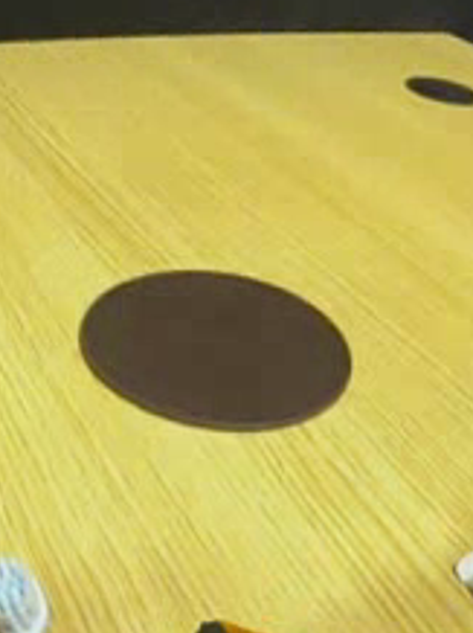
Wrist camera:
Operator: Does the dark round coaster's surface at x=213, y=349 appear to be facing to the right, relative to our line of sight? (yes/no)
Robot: yes
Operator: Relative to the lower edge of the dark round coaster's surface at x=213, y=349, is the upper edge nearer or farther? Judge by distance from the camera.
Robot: farther
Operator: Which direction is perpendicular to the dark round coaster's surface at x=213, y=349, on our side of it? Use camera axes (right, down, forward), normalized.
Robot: x=0.19, y=-0.78, z=-0.59
